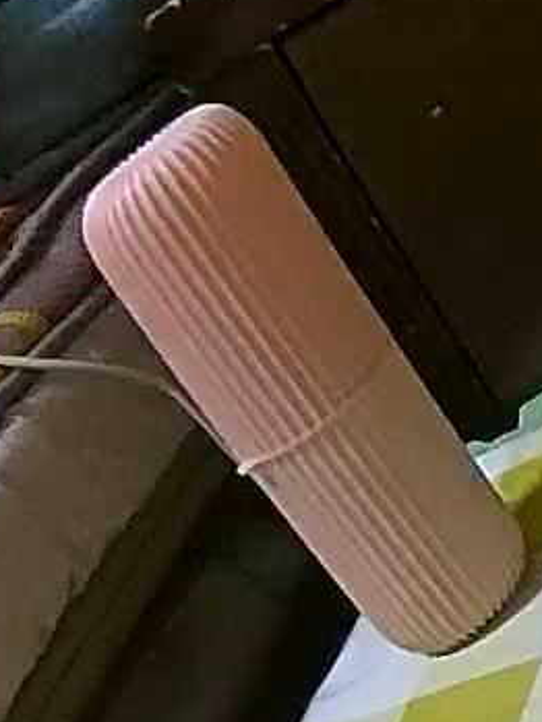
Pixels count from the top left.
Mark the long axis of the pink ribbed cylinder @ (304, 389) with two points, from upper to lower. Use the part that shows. (141, 144) and (480, 630)
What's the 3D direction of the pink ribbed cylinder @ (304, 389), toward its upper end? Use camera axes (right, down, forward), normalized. [-0.58, -0.76, -0.28]
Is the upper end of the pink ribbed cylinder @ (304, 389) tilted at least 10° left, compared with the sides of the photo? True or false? true
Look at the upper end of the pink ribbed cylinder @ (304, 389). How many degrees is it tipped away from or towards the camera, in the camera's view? towards by 18°
